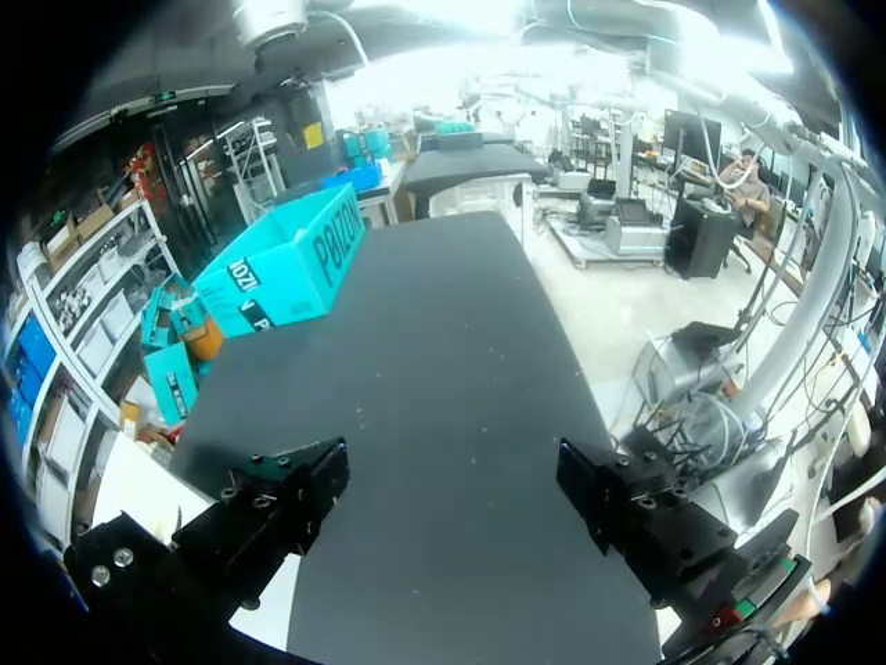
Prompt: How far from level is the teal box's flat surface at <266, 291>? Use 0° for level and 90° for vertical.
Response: 90°

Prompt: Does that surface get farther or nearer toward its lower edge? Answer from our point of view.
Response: Farther

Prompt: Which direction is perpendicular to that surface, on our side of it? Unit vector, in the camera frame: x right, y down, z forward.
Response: x=0.07, y=0.67, z=-0.74

